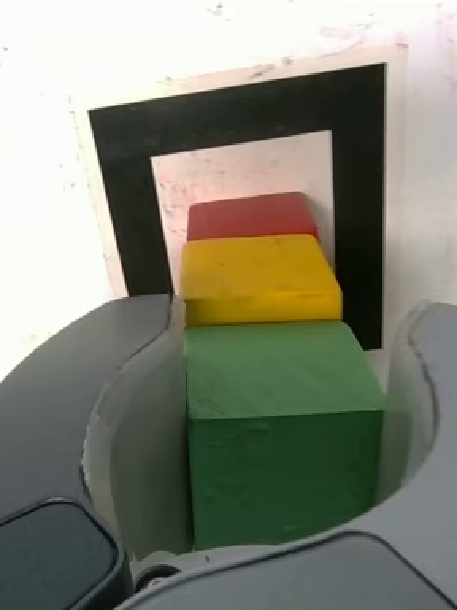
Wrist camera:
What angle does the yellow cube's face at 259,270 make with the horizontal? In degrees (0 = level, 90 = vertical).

89°.

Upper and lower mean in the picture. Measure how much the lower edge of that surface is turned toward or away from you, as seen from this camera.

Toward me by 66°.

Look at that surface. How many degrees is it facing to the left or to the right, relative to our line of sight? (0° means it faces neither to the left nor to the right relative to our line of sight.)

To the left by 2°.

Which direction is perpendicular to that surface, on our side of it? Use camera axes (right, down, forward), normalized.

x=-0.03, y=-0.89, z=-0.46

